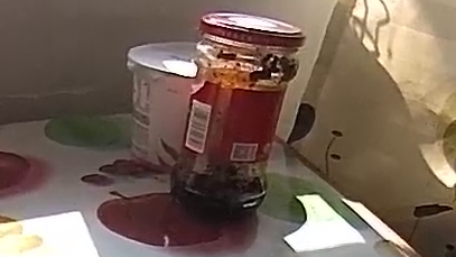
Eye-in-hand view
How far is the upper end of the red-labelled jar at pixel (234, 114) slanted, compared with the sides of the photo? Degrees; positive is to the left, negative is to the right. -13
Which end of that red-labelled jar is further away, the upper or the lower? Lower.
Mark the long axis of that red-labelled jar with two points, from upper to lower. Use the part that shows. (259, 16) and (212, 215)
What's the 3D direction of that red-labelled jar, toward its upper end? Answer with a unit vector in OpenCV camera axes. [0.19, -0.94, -0.28]
